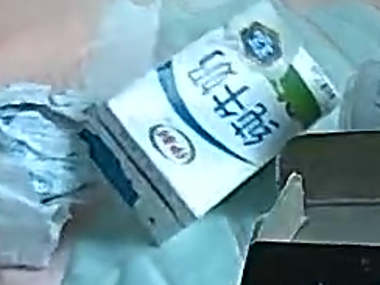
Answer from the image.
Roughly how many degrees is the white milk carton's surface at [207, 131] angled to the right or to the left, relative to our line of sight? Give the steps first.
Normal (right, down, forward): (0.42, -0.38, -0.82)
Result: 28° to the right
